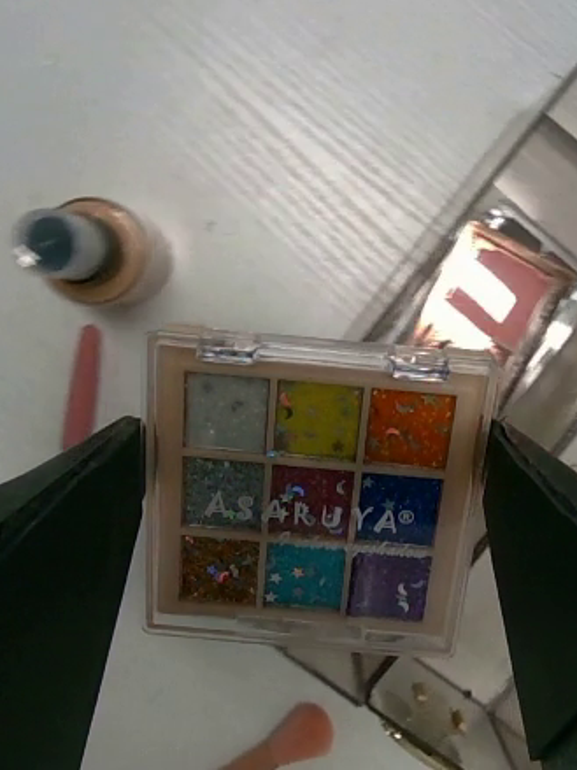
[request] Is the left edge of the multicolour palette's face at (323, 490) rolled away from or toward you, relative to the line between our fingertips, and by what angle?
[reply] Toward by 1°.
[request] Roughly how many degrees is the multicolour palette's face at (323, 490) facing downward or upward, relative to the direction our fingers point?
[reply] Up by 35°.
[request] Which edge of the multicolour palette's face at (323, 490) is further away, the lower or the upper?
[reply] Lower.
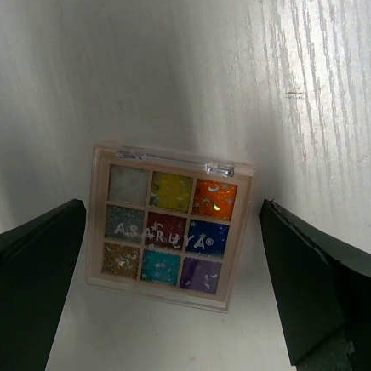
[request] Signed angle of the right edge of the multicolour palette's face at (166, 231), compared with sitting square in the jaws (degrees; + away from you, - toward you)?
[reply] -7
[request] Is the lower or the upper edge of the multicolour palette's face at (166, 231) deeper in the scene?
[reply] Lower.
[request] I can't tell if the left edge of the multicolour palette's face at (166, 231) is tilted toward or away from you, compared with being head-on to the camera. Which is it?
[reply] Away.
